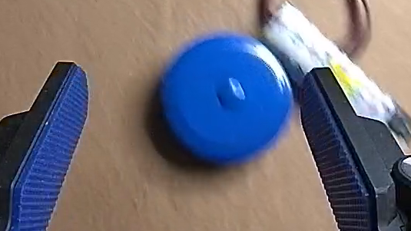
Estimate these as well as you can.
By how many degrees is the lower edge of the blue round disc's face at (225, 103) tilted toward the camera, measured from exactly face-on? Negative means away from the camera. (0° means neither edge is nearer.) 8
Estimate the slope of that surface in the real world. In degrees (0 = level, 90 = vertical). 2 degrees
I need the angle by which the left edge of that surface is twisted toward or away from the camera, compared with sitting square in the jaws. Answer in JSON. {"direction": "toward", "degrees": 10}
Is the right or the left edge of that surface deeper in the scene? Right
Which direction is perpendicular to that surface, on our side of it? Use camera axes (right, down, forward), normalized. x=0.22, y=-0.11, z=-0.97
